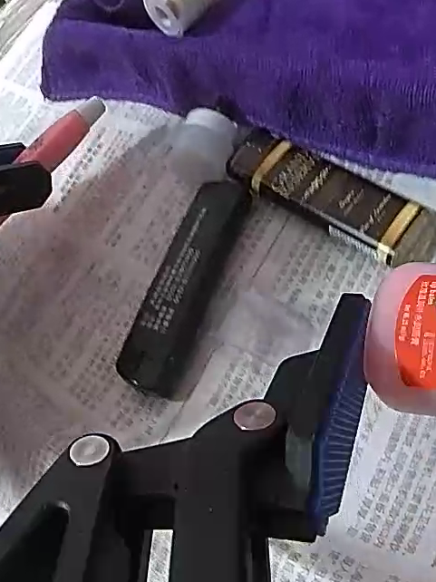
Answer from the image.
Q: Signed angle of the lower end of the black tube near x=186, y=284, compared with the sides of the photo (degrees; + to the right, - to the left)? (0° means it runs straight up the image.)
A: -23
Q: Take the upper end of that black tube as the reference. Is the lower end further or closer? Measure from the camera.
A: Closer
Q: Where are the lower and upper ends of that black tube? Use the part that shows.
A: x=143, y=393 and x=234, y=177
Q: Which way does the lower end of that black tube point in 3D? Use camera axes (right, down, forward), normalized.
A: (-0.37, 0.88, -0.29)
